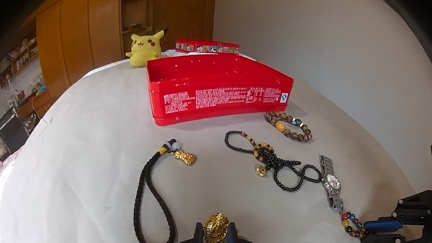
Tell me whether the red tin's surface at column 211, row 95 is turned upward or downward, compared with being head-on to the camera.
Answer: down
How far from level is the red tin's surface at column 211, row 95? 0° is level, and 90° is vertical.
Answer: 88 degrees
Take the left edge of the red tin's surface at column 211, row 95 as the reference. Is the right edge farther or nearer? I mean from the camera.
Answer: farther
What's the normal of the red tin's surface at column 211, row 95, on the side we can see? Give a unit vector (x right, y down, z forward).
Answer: (0.37, 0.47, -0.80)
